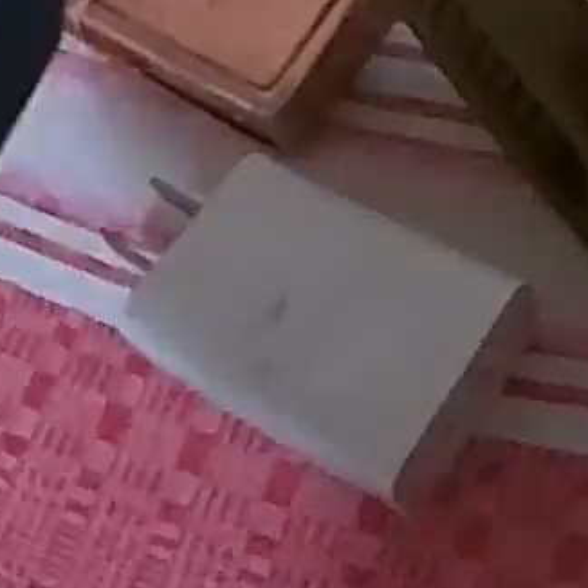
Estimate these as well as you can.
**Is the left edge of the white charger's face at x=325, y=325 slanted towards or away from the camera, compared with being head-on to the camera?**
Away.

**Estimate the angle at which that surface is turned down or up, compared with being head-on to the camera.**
20 degrees up.

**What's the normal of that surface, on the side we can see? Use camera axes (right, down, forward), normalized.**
x=-0.25, y=-0.36, z=-0.90

